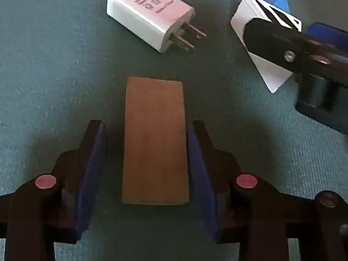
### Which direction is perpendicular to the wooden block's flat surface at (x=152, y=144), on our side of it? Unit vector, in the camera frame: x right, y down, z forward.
x=0.19, y=-0.31, z=-0.93

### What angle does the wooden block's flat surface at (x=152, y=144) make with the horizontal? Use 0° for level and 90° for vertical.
4 deg

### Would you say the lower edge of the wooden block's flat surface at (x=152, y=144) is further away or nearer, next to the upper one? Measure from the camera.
Nearer

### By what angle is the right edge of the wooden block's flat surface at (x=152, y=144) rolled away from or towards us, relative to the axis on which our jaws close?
6 deg away

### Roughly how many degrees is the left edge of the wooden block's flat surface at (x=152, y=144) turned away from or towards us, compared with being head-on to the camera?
8 deg towards

